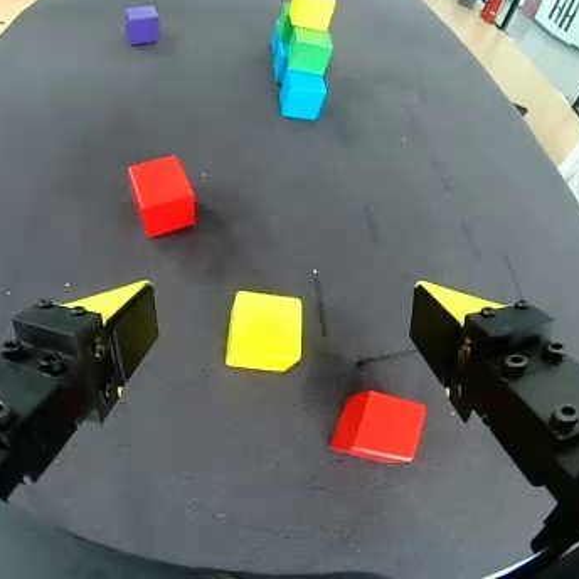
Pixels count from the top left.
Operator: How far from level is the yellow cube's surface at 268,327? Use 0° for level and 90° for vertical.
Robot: 1 deg
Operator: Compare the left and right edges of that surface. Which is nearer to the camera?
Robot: left
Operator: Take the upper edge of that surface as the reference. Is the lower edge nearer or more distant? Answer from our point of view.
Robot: nearer
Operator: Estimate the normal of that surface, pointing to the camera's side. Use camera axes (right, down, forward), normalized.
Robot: (0.20, -0.37, -0.91)
